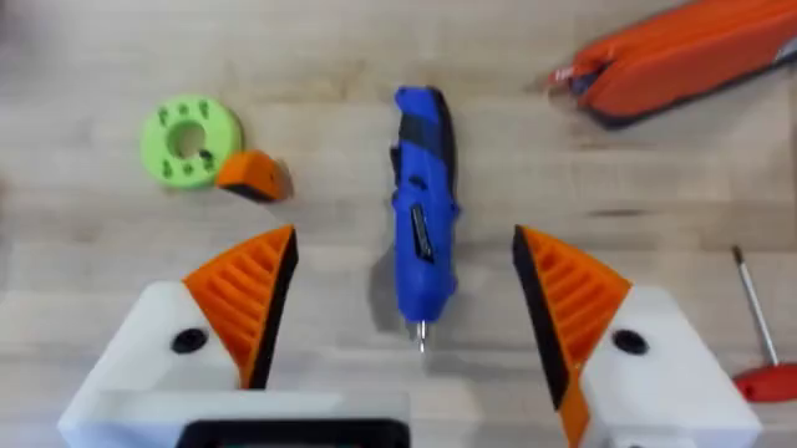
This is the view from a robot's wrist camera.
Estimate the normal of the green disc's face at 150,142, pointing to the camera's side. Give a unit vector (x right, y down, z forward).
x=-0.10, y=-0.13, z=-0.99
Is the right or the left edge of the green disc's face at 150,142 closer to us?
the right edge
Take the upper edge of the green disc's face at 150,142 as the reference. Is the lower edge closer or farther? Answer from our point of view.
closer
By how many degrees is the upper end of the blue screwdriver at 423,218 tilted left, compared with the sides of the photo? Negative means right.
-2
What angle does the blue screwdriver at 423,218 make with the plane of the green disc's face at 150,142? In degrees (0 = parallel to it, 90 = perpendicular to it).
2 degrees
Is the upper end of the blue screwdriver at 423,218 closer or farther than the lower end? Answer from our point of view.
farther
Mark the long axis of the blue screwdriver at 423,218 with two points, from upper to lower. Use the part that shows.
427,86 and 419,351
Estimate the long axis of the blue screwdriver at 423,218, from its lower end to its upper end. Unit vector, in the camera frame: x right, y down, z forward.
x=0.04, y=-0.99, z=0.16
